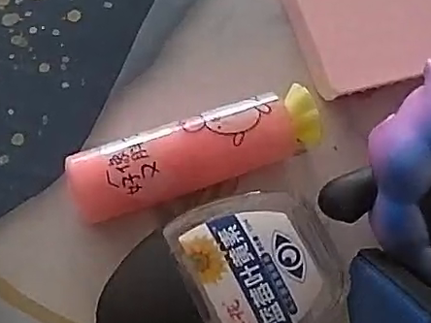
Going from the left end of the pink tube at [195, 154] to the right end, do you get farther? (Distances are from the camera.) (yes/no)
yes
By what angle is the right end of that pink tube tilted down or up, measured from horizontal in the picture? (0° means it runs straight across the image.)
up by 18°
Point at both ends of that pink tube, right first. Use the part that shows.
[318, 113] and [71, 195]
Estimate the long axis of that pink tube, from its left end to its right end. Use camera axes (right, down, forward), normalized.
[0.93, -0.31, 0.21]
